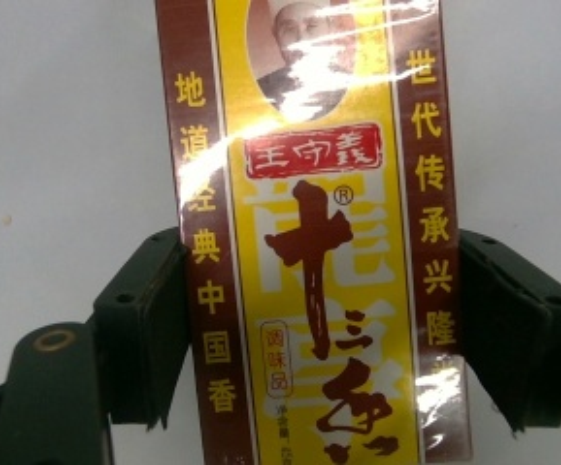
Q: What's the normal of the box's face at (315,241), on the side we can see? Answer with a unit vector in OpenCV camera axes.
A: (0.01, 0.05, -1.00)
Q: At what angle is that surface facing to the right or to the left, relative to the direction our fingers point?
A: Left by 1°.
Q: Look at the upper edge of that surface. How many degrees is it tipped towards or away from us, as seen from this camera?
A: Towards by 4°.
